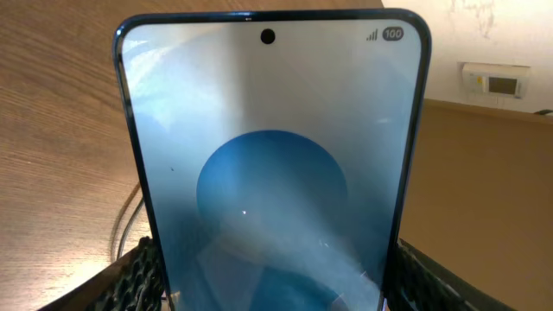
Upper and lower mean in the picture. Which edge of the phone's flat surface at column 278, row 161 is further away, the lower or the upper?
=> Lower
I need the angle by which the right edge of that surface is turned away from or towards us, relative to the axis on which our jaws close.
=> Towards by 2 degrees
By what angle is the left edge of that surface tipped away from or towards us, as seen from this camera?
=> Away by 2 degrees
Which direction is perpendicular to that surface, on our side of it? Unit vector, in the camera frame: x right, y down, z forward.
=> [-0.04, 0.35, -0.94]
